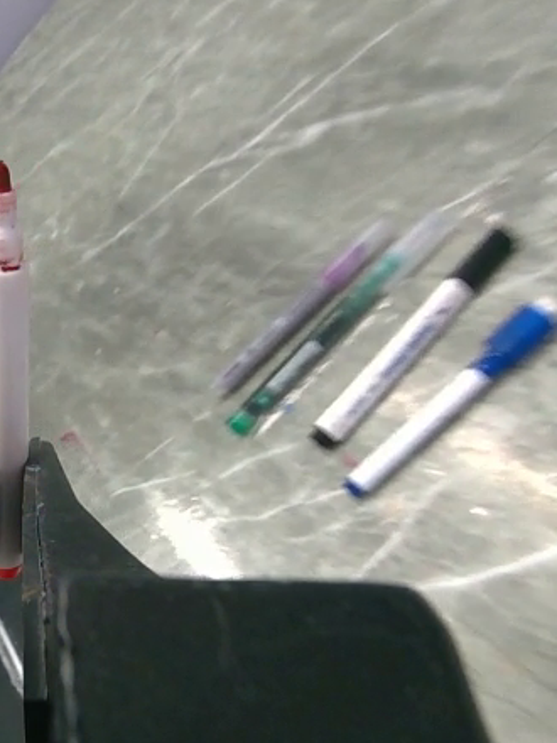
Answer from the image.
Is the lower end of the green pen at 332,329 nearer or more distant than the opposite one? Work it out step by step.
Ends: lower 233,430; upper 444,214
Axis, upper to lower (right, down, forward): x=-0.67, y=0.73, z=-0.10
Result: nearer
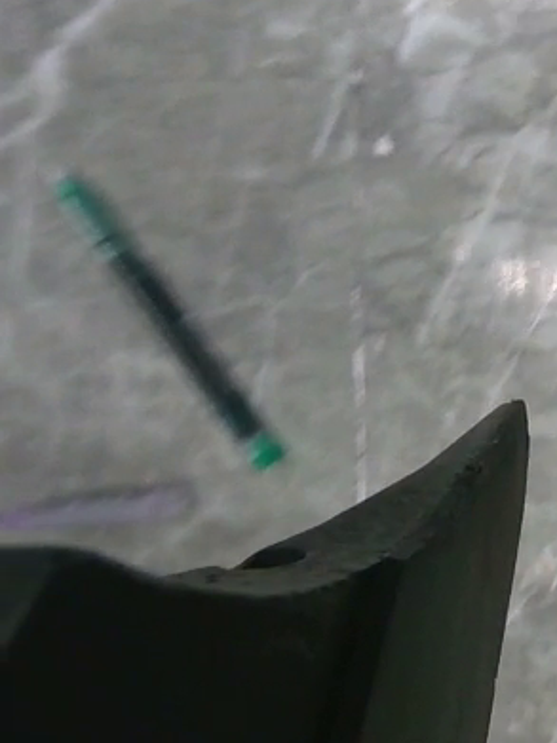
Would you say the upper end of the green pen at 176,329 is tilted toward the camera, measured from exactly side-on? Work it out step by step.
Ends: upper 66,178; lower 274,463
Axis, lower to upper (right, down, forward): x=-0.55, y=-0.83, z=0.09
Result: no
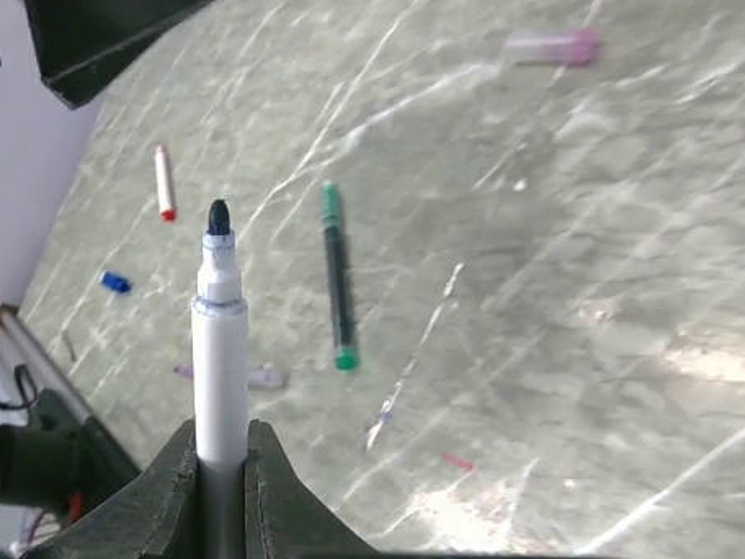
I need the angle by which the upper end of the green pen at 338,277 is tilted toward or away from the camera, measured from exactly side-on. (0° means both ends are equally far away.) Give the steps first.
Ends: upper 328,181; lower 348,370
Axis, lower to upper (right, down, forward): x=-0.12, y=-0.87, z=0.47
Result: 29 deg away
